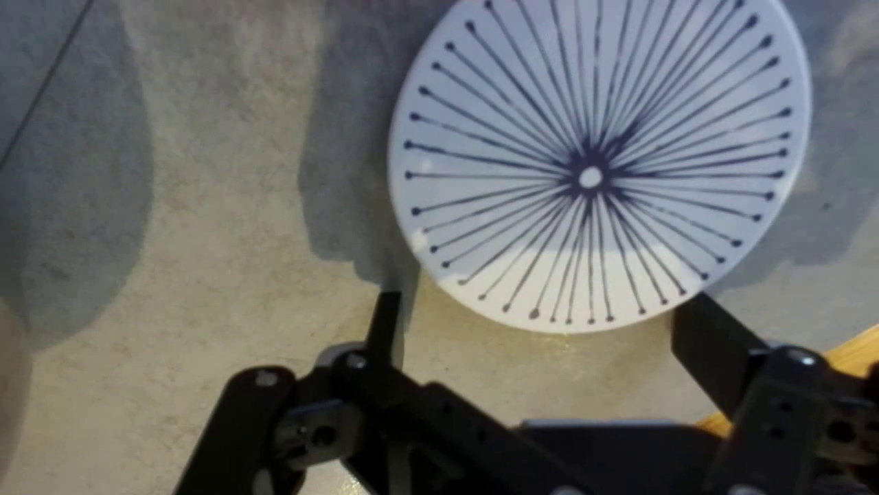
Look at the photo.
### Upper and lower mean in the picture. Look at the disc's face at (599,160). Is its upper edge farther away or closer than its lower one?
closer

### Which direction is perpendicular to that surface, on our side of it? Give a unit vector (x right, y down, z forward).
x=-0.03, y=0.49, z=-0.87

